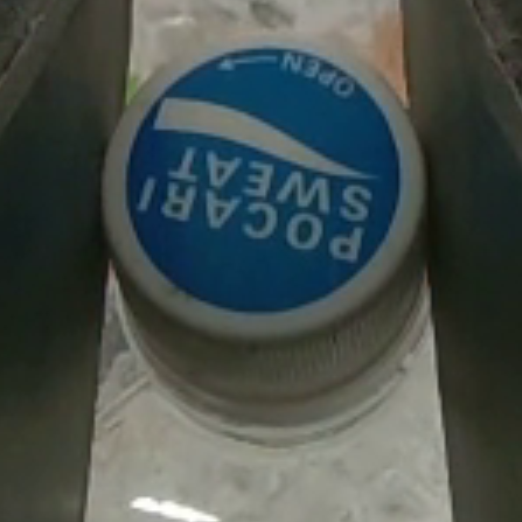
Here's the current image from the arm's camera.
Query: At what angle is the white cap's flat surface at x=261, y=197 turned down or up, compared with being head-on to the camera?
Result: 25° up.
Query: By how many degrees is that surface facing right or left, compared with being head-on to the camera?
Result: 6° left.
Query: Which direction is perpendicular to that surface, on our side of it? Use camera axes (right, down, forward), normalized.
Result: [-0.10, -0.39, -0.92]
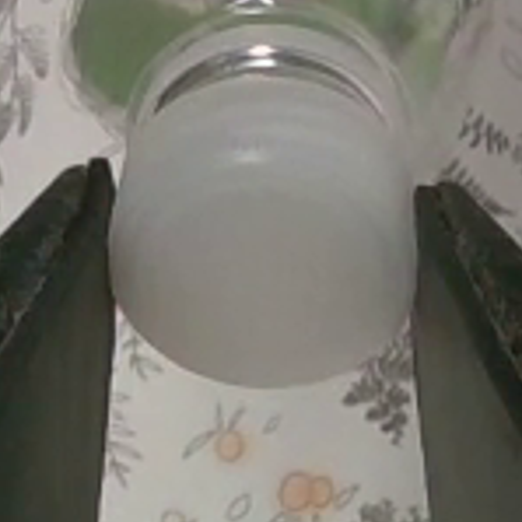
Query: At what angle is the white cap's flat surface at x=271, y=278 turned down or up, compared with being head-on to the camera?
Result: 31° down.
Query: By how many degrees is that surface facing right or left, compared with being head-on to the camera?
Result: 0°.
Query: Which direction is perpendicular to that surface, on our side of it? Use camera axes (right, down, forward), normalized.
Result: [-0.01, 0.51, -0.86]
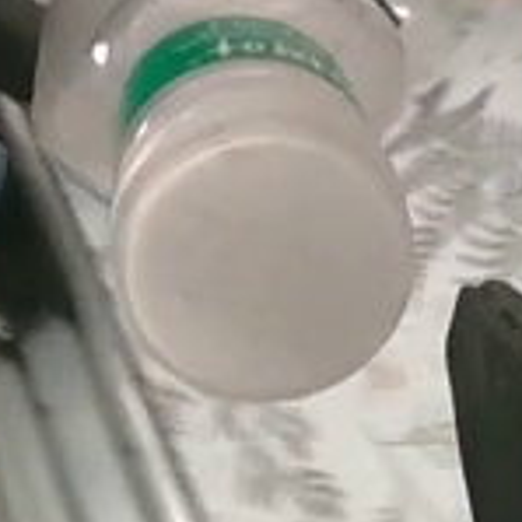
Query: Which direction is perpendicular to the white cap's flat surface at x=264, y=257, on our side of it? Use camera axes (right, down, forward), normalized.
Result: [0.07, 0.30, -0.95]
